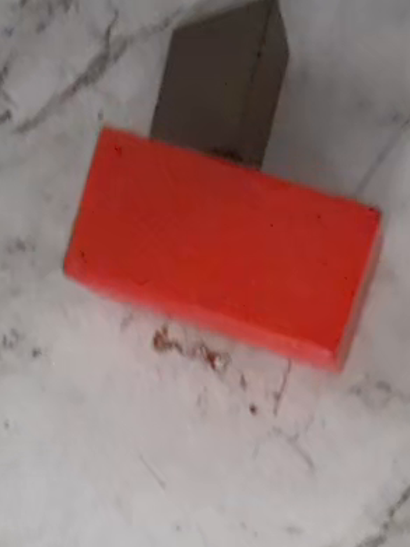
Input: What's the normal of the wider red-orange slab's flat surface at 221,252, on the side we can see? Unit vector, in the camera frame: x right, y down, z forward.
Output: (-0.20, -0.17, -0.97)
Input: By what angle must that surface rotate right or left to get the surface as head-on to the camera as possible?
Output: turn it 11 degrees right
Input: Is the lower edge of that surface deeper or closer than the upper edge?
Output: closer
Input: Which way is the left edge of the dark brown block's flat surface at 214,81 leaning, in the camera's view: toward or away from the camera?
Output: away from the camera
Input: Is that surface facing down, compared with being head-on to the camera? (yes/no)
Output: no
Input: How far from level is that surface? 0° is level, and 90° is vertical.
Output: 44 degrees
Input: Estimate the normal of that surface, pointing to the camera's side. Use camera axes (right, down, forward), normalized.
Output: (-0.80, -0.28, -0.53)
